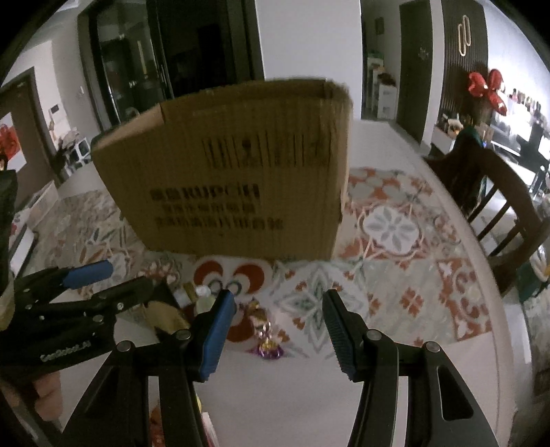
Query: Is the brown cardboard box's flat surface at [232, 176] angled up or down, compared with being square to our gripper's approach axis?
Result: down
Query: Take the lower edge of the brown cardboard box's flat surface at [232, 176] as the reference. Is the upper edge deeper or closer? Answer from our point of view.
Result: closer
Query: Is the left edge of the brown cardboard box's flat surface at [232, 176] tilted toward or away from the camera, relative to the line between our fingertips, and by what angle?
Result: away from the camera by 7°
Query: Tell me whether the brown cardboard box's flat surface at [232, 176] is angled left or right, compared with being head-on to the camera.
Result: left
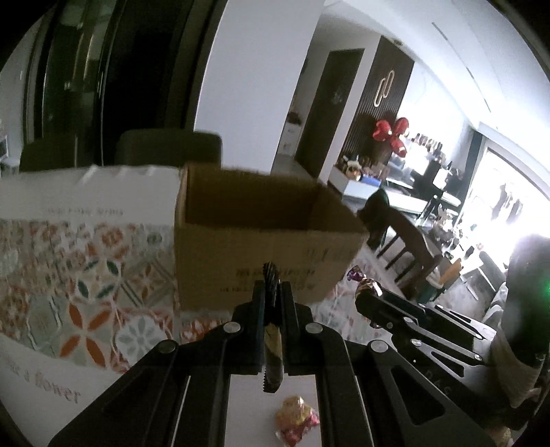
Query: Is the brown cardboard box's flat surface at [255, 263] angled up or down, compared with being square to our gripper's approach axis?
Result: down
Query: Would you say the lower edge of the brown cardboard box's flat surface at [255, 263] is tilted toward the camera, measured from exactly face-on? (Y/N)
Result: N
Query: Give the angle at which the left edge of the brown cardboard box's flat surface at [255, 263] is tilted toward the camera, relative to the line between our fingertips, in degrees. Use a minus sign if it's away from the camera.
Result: 13
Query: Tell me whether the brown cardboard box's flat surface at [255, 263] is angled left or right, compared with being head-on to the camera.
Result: right
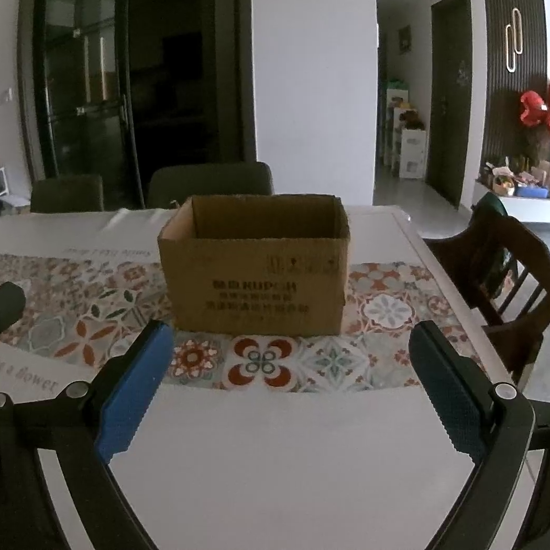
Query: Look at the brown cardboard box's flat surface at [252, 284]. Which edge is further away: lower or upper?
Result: the lower edge
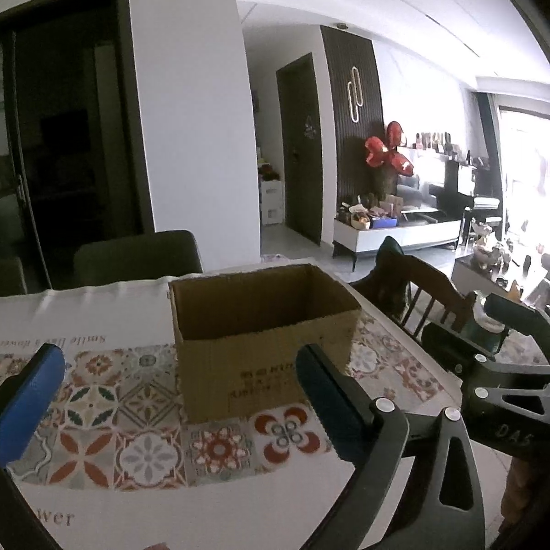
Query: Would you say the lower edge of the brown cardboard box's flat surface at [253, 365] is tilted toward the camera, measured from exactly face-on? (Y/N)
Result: N
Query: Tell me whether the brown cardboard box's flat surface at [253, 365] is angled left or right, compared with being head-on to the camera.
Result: right
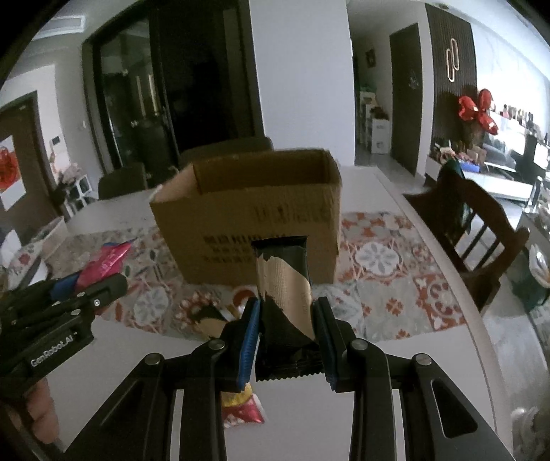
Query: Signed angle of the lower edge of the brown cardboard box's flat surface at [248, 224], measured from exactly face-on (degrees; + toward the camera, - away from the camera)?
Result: -36
